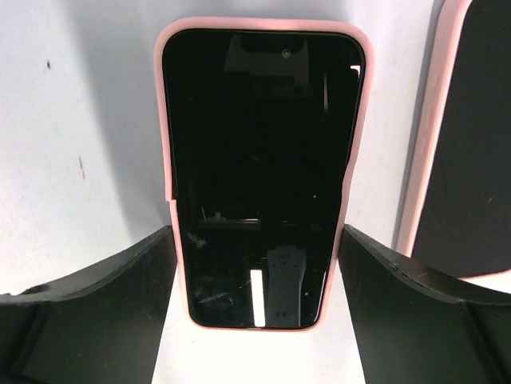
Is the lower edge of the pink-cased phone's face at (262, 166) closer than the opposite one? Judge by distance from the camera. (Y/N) N
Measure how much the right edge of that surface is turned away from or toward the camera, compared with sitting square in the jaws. away by 3°
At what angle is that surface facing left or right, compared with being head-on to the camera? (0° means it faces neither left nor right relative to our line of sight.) right by 3°
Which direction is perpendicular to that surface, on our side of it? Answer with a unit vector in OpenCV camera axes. (0.03, 0.46, -0.89)
